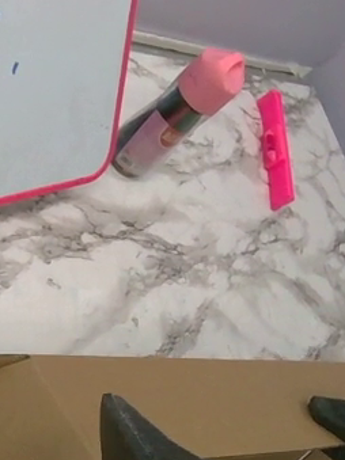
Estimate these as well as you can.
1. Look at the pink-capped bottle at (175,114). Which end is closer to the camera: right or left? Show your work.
Ends: left (115,168); right (241,54)
Axis, right to left (right, down, forward): (-0.67, 0.47, 0.58)
Result: Right
